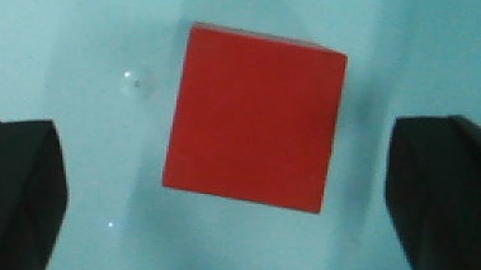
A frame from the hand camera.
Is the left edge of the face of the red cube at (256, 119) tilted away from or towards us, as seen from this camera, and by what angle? Towards us by 5°.
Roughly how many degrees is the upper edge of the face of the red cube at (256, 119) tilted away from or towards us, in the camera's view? Towards us by 7°.
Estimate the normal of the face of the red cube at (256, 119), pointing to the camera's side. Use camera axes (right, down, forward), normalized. [0.06, 0.15, -0.99]
